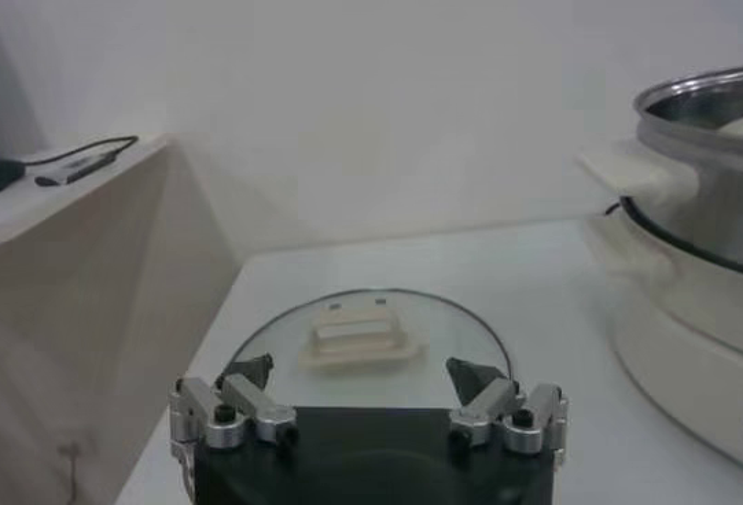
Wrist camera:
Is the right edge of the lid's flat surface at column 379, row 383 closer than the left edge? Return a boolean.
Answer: true
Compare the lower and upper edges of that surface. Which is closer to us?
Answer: lower
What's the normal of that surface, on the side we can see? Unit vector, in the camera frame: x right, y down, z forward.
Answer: (-0.12, -0.86, -0.49)
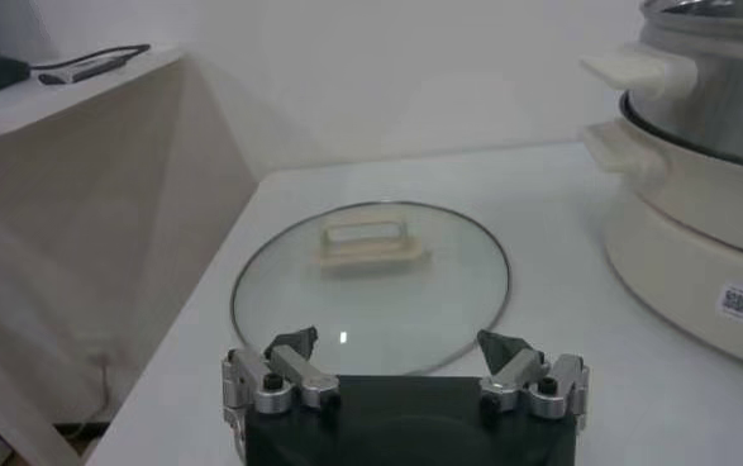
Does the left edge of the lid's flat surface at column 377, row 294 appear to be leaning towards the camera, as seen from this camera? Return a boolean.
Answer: false
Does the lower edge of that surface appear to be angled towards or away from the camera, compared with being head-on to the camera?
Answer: towards
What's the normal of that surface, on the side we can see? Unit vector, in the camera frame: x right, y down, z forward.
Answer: (-0.13, -0.81, -0.57)
